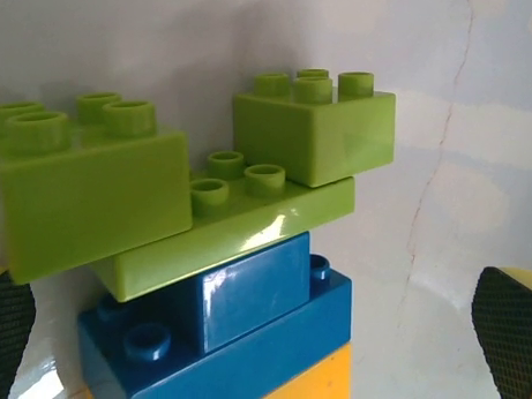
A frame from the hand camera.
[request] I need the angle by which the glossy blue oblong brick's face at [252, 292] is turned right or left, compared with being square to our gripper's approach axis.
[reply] right by 39°
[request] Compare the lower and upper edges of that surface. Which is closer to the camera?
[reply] upper
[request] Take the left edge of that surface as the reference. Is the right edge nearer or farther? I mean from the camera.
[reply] farther
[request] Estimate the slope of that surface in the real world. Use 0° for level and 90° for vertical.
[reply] 2°
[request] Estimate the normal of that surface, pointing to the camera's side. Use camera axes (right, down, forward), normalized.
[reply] [0.63, 0.26, -0.73]
